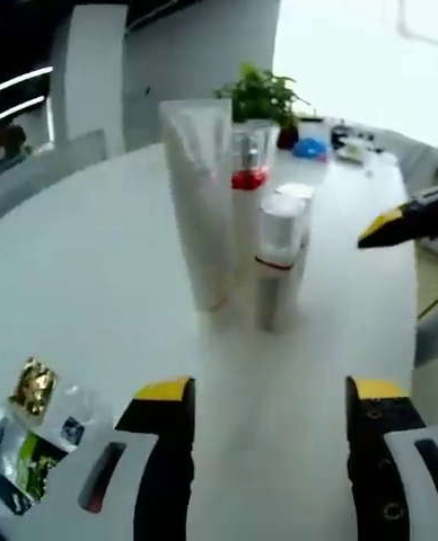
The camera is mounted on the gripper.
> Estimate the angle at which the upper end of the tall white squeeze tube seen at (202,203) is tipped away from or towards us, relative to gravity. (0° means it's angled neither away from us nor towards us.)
2° away from us
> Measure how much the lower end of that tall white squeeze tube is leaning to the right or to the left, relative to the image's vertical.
5° to the right
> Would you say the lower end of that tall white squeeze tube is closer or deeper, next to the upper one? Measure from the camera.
deeper
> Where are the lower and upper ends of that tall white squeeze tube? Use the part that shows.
(216,310) and (196,97)
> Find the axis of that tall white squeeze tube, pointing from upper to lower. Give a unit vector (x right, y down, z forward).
x=0.09, y=0.79, z=0.61
